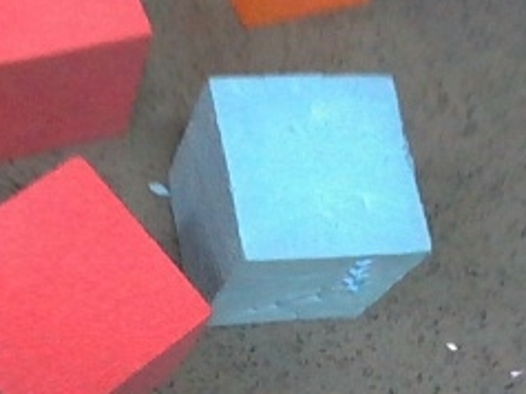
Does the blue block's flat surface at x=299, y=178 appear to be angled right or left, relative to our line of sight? Right.
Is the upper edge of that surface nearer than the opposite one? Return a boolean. False
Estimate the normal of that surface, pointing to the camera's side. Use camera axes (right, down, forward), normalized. [0.28, -0.45, -0.85]
